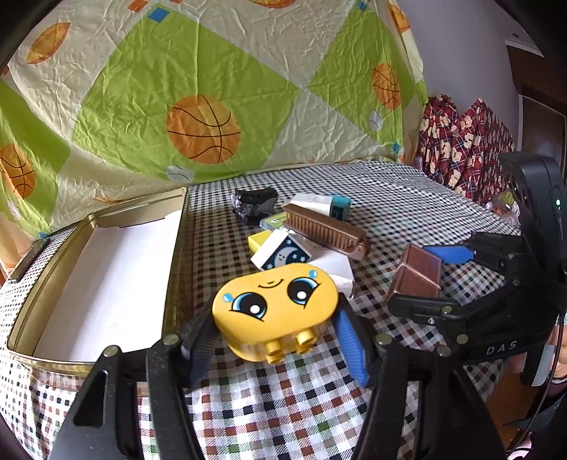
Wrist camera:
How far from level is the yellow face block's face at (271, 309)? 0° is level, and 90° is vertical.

10°

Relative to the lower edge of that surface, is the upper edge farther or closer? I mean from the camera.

farther

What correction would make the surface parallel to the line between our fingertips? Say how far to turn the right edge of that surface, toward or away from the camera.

turn it away from the camera by 1°

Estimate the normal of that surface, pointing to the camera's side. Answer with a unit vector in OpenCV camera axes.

[0.02, -0.75, -0.66]

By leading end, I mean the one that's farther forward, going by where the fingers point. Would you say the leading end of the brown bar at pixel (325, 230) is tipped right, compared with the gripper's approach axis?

nope

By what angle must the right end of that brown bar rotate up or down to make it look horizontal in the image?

turn it up by 23°

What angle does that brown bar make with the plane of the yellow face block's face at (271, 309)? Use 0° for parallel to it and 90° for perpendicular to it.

9°

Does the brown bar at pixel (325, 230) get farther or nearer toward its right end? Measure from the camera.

nearer

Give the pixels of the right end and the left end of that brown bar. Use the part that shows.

(369, 249) and (280, 212)

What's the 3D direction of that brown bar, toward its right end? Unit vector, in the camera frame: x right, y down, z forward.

[0.73, 0.34, -0.60]

